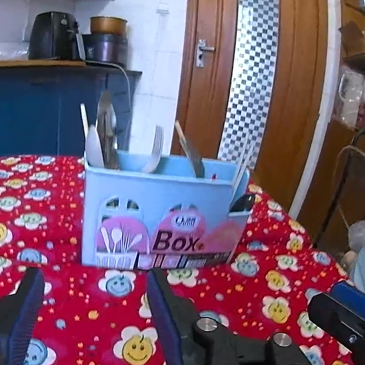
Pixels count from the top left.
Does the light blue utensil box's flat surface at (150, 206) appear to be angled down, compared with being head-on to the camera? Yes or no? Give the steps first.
Normal (right, down, forward): [0.29, 0.39, -0.88]
Result: Yes

